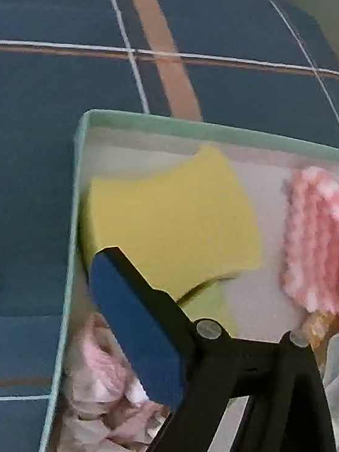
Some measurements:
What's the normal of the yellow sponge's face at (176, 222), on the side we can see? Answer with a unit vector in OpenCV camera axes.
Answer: [0.47, -0.29, -0.83]
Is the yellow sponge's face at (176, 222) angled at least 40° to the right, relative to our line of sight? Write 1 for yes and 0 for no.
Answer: 0
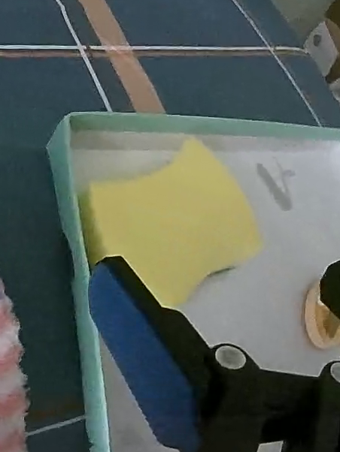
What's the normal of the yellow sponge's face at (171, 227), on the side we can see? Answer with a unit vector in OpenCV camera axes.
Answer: [0.56, -0.38, -0.73]
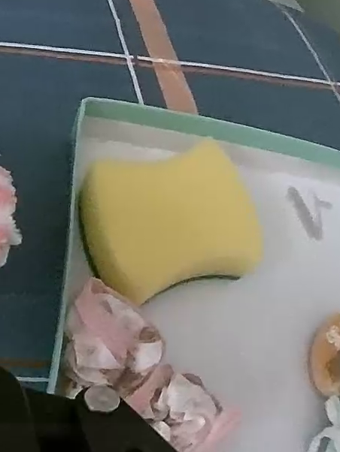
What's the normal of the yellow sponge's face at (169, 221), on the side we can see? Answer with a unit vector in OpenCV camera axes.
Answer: [0.43, -0.44, -0.79]
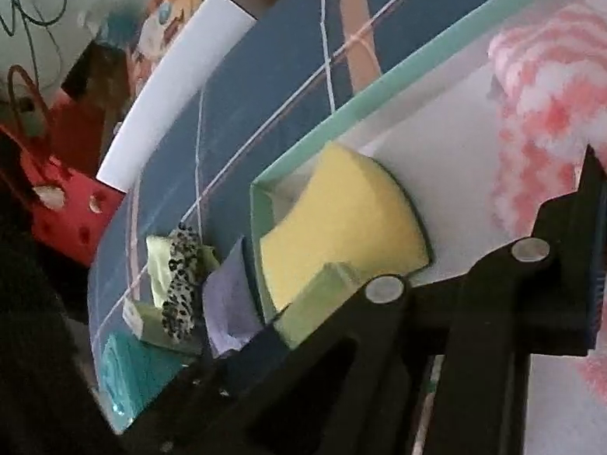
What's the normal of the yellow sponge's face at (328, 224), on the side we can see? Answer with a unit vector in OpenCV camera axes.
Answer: [-0.79, -0.16, -0.59]
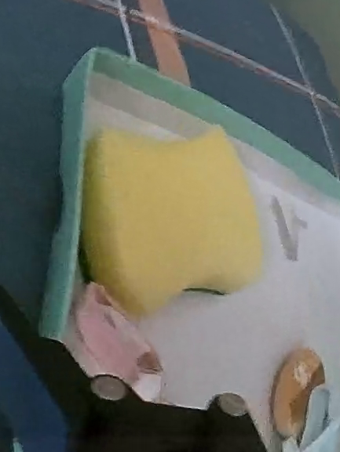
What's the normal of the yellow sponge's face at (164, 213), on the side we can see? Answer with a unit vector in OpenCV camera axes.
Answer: [0.67, -0.29, -0.68]
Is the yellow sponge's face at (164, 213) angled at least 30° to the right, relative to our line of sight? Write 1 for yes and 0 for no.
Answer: 1
